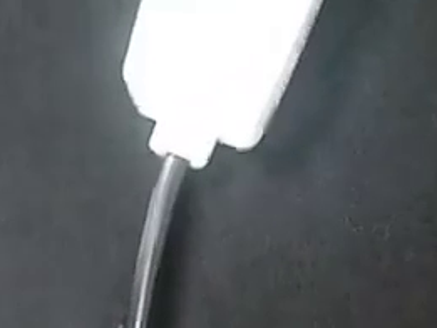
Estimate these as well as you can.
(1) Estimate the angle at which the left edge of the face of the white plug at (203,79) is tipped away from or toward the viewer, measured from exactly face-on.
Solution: Away from the viewer by 4°.
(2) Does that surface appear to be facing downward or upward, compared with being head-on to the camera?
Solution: Upward.
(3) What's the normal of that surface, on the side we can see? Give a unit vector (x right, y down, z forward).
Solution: (-0.05, -0.26, -0.96)
